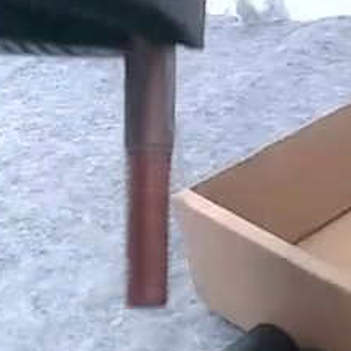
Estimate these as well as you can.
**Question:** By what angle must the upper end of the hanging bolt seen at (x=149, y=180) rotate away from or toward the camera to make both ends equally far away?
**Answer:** turn it 3° toward the camera

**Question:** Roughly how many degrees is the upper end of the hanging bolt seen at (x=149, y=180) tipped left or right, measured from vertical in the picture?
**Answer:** 1° right

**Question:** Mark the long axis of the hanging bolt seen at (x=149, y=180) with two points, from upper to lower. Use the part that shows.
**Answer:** (x=150, y=39) and (x=147, y=308)

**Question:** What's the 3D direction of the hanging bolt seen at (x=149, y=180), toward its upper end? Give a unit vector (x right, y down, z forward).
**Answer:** (0.03, -1.00, 0.05)

